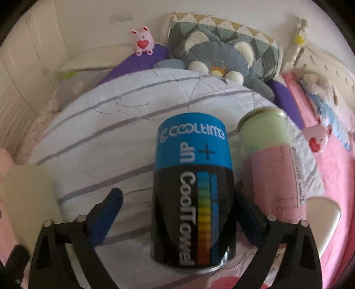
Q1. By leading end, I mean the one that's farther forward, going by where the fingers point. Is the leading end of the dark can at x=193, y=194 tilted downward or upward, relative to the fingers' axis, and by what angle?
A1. Up by 50 deg.

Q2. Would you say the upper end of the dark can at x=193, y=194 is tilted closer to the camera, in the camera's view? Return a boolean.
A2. False

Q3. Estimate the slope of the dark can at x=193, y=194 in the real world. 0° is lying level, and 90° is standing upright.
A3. 1 deg.

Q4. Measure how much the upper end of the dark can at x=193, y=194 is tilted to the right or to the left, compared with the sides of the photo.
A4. Left by 1 deg.

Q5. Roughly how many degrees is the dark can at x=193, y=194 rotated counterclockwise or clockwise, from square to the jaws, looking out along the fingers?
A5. 0 deg.

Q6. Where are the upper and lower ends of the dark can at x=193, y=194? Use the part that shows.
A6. x=189, y=112 and x=192, y=273

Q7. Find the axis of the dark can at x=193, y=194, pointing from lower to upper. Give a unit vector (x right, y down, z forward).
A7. (0.00, -0.88, 0.48)

